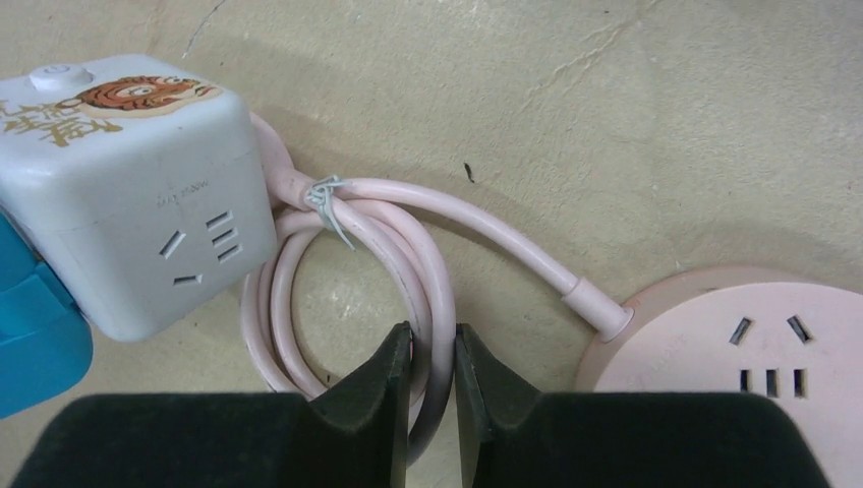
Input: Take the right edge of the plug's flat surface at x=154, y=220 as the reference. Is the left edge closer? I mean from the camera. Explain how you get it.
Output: Normal (right, down, forward): [0.78, 0.38, -0.50]
Result: Yes
